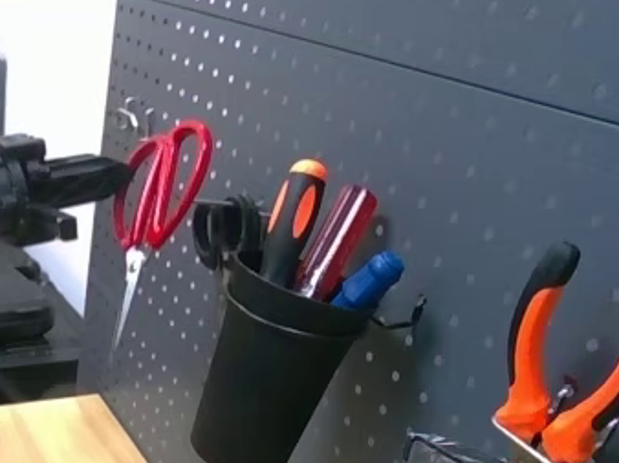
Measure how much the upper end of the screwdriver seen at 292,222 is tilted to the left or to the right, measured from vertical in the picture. 18 degrees right
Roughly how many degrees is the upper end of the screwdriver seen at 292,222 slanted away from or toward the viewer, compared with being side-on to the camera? 7 degrees away
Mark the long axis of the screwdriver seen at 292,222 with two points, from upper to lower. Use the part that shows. 312,159 and 273,283
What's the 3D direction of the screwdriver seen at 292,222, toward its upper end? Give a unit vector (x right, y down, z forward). x=0.29, y=-0.95, z=0.12
